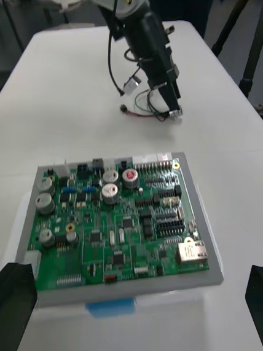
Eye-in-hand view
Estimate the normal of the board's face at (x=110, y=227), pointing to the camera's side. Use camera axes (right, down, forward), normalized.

[-0.09, -0.61, -0.79]

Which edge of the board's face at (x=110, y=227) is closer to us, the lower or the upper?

the lower edge

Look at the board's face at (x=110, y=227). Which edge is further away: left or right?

the left edge

